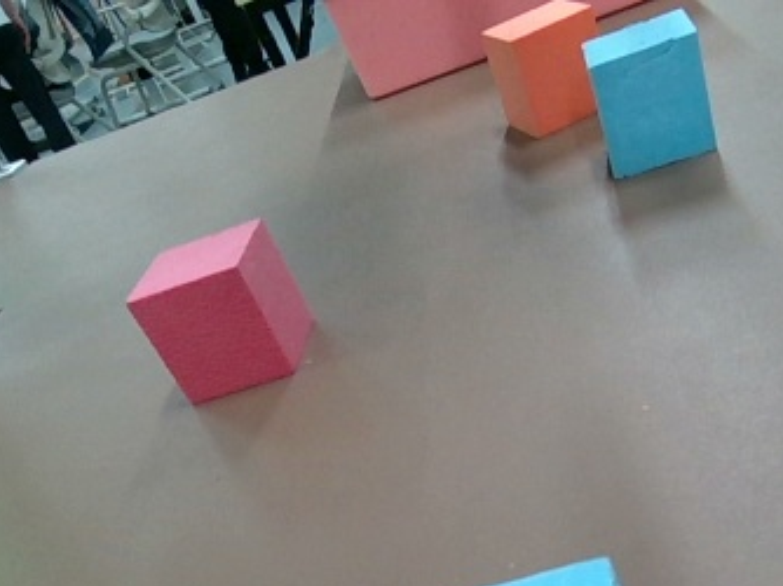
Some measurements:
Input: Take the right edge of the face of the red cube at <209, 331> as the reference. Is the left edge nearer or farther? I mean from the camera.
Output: Farther
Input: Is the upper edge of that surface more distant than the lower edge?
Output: No
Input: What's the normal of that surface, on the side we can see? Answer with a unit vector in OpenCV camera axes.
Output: x=-0.12, y=0.42, z=-0.90
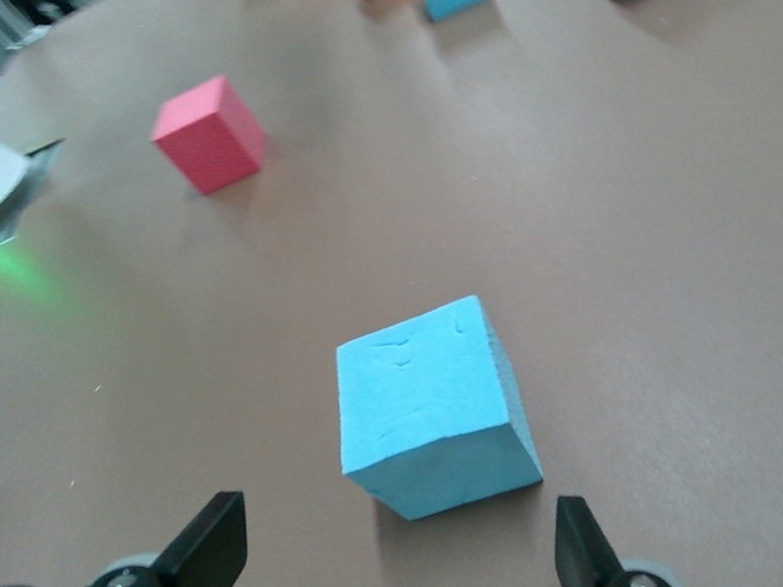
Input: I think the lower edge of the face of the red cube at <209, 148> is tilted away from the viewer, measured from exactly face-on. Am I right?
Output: Yes
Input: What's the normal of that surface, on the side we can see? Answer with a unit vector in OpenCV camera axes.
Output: x=0.09, y=0.73, z=-0.67
